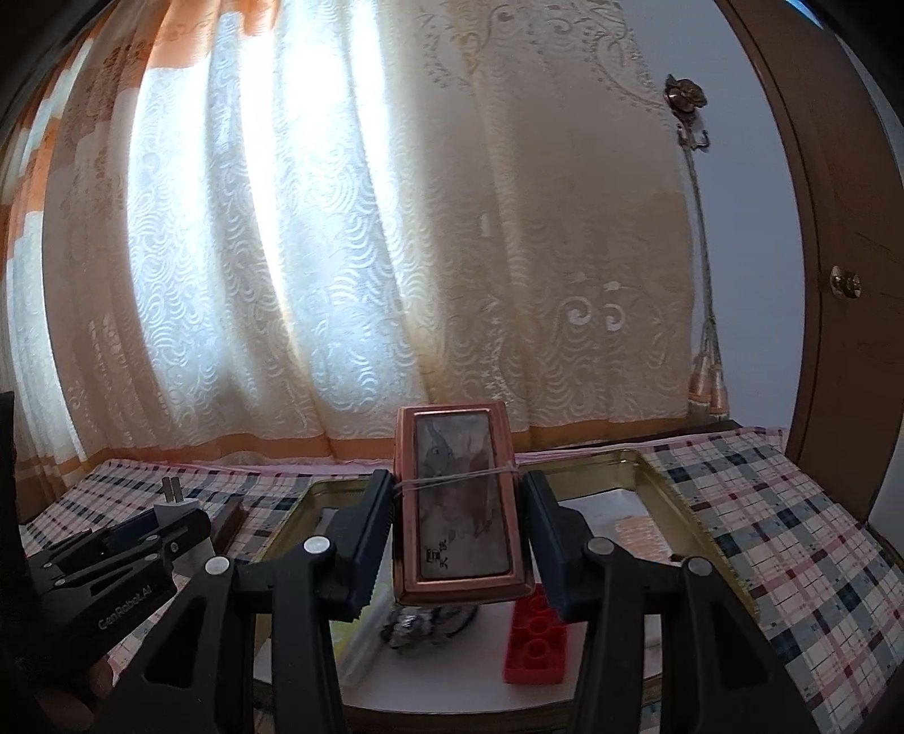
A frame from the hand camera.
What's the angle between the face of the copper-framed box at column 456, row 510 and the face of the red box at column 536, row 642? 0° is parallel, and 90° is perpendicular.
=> 33°
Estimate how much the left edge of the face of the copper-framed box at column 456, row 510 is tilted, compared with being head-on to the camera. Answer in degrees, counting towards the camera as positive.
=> -2
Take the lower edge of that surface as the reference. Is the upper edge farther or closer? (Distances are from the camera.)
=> farther
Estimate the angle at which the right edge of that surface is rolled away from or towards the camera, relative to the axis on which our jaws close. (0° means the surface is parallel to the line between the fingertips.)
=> towards the camera by 2°
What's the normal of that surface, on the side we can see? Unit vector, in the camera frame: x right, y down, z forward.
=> (-0.05, -0.70, -0.71)
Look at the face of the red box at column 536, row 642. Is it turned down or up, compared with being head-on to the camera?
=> up
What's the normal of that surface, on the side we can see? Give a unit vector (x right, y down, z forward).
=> (-0.17, -0.96, -0.21)
